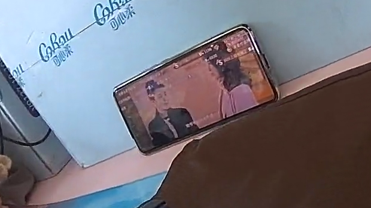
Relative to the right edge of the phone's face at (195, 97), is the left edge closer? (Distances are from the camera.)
No
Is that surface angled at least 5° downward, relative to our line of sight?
Yes
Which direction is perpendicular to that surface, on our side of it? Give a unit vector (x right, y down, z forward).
(-0.44, 0.24, -0.86)
